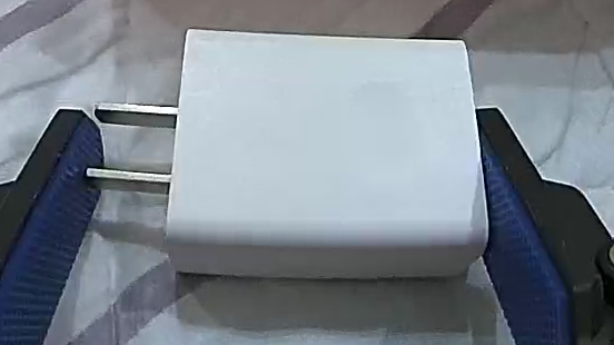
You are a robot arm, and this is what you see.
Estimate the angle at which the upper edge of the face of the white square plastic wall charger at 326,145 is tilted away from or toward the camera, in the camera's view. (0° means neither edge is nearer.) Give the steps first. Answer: Normal (right, down, forward): (0.13, -0.34, -0.93)
Result: 23° away
